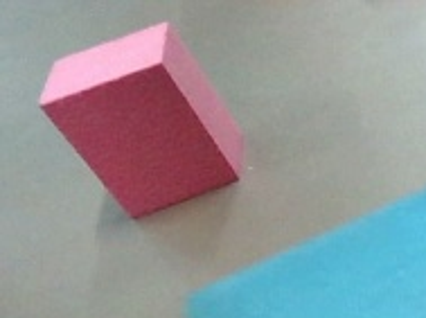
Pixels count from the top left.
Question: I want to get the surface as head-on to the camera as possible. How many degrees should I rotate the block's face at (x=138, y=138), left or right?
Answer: turn it right by 5 degrees

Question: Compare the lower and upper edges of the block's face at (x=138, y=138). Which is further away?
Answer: lower

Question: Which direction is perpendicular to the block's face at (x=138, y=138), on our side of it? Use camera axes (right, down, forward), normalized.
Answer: (-0.04, 0.42, -0.90)

